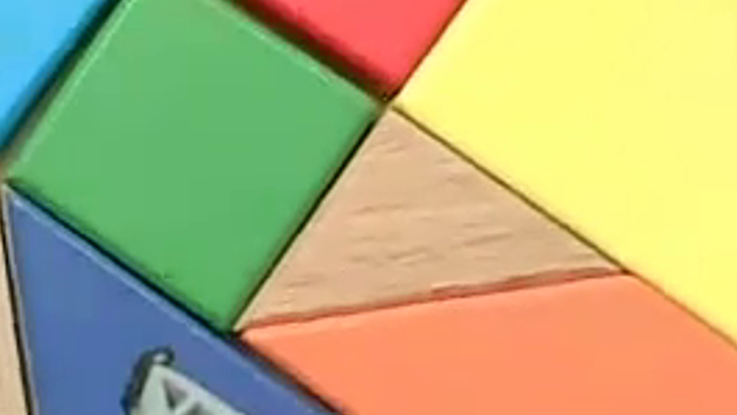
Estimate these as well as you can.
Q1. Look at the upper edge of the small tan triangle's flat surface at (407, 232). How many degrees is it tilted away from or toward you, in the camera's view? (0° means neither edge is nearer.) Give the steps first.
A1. Normal (right, down, forward): [0.17, -0.08, -0.98]
Result: 4° away from me

